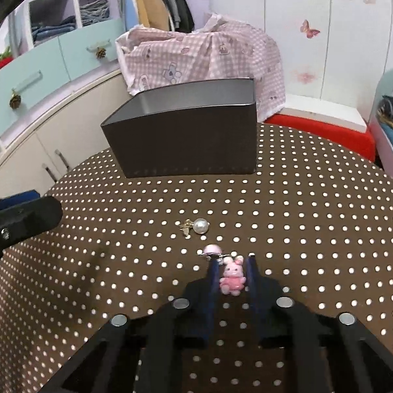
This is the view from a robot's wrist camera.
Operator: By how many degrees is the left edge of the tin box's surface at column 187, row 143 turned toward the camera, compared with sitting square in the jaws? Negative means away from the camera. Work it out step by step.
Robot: Normal (right, down, forward): (-0.18, 0.74, -0.65)
Line between the fingertips: (0.99, -0.01, -0.17)
Result: -4
